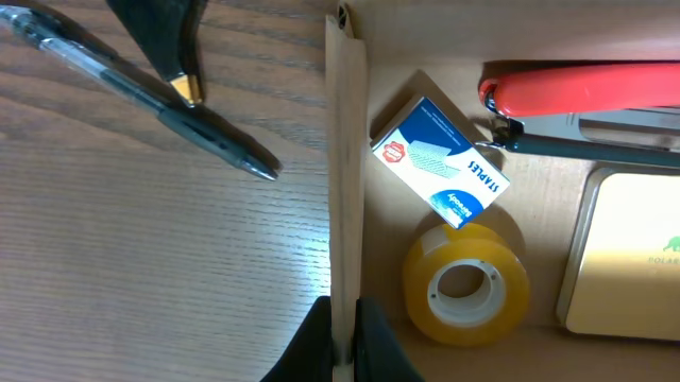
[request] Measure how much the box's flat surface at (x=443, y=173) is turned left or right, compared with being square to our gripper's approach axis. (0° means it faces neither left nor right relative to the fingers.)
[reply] Left by 2 deg
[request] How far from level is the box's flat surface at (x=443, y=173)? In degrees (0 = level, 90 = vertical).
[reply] 2 deg
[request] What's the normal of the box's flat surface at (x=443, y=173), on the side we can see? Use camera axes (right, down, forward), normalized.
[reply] [-0.04, 0.31, -0.95]
